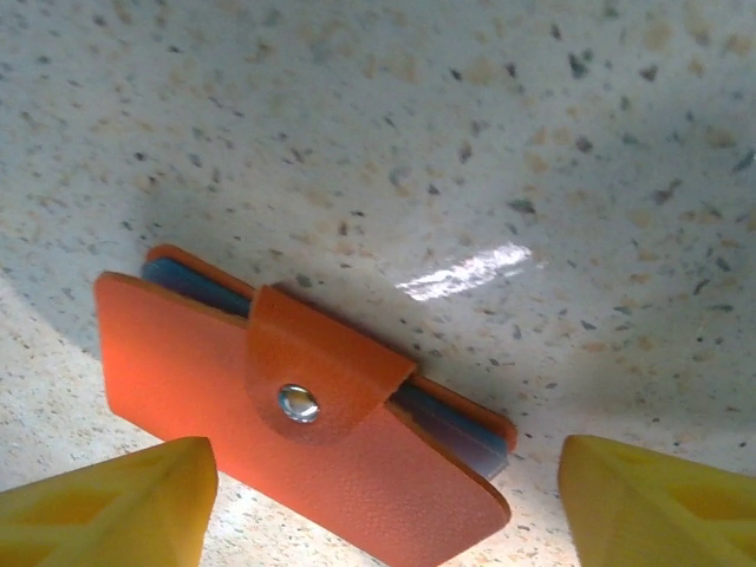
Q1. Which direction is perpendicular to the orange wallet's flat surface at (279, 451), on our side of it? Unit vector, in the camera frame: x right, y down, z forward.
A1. x=-0.34, y=0.55, z=-0.77

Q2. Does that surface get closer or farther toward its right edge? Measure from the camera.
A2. Closer

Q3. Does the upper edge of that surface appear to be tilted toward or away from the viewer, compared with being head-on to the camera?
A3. Toward the viewer

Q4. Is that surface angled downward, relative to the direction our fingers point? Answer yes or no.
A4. Yes

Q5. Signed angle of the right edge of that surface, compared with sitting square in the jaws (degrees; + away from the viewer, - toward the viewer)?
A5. -20

